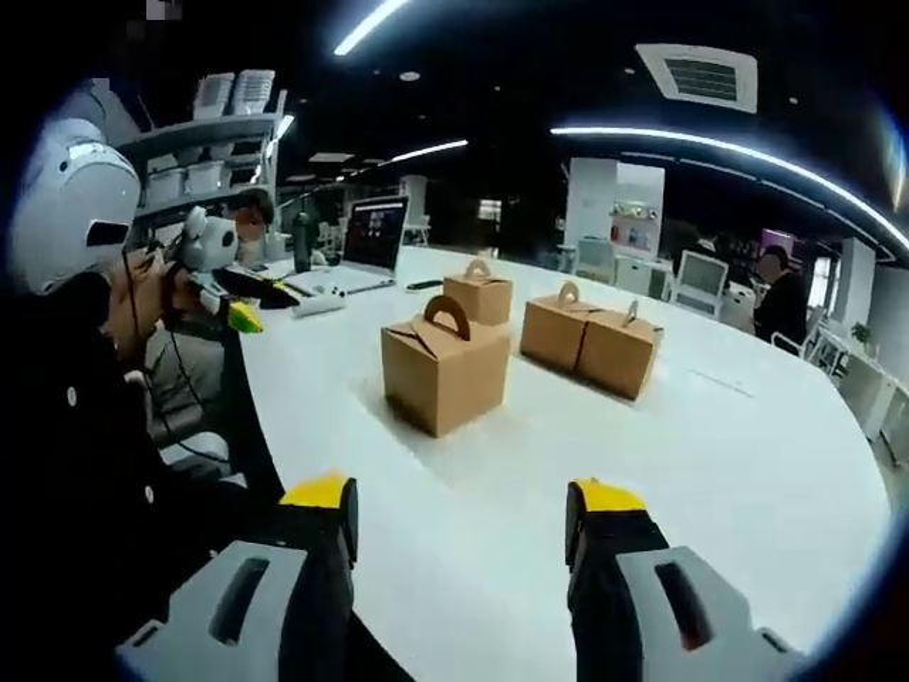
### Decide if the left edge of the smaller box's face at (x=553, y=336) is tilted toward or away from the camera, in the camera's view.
away

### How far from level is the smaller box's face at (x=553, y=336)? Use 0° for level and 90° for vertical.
90°

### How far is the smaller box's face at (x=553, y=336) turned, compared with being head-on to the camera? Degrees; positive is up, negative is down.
-16

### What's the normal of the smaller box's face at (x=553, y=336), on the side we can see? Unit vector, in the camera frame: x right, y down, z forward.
x=-0.72, y=0.25, z=-0.64

